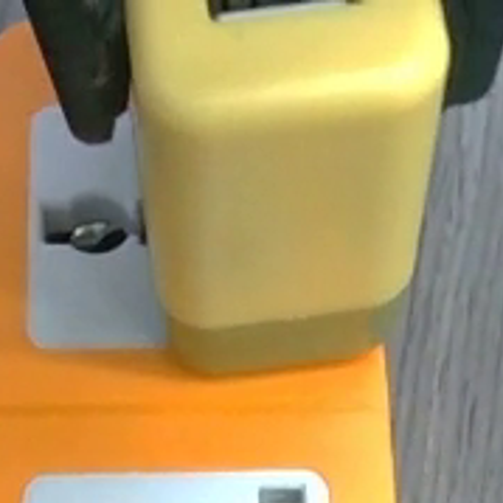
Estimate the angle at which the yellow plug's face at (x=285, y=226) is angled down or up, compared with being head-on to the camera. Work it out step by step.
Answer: Normal (right, down, forward): (0.12, 0.78, -0.61)
Result: down by 51°
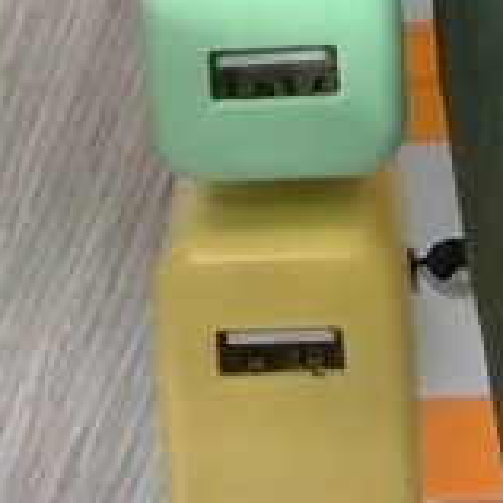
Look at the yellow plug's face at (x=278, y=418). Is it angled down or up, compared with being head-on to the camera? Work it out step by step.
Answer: Normal (right, down, forward): (-0.04, 0.40, -0.92)
Result: down
